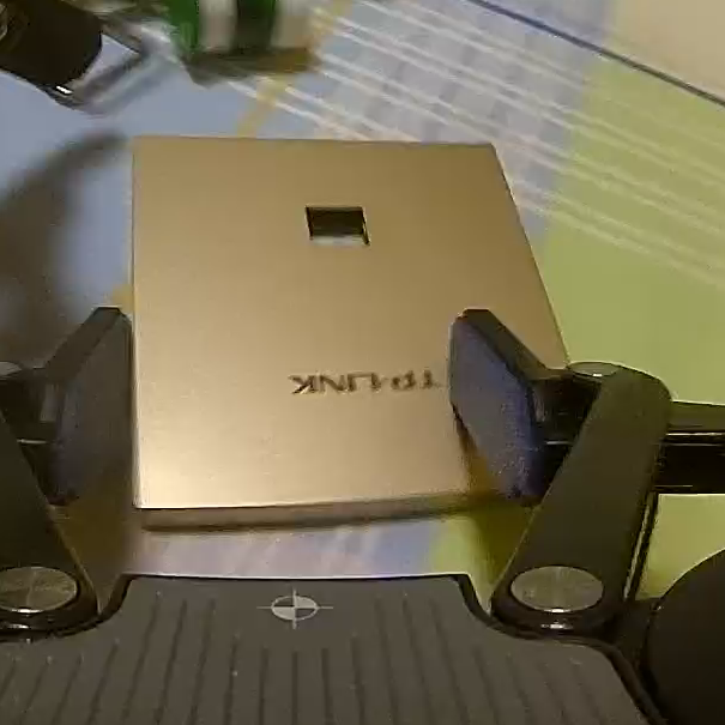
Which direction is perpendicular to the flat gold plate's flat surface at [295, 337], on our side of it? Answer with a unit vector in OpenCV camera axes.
(0.16, -0.48, -0.86)
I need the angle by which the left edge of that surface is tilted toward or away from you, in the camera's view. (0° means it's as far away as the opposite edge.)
toward by 6 deg
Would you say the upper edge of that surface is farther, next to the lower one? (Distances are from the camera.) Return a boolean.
true
